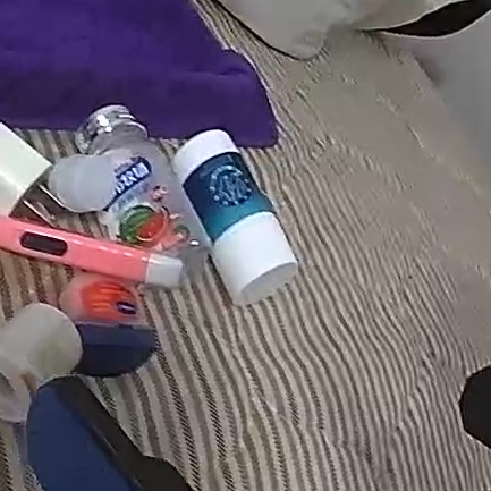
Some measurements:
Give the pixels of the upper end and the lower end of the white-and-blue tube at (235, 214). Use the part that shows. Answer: (197, 134) and (268, 295)
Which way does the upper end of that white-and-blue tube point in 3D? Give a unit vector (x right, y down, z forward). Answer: x=-0.40, y=-0.85, z=0.34
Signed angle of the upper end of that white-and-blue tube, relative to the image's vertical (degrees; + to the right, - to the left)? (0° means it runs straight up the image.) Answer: -24
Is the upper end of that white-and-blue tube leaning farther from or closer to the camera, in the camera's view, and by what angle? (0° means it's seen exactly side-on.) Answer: 23 deg farther from the camera
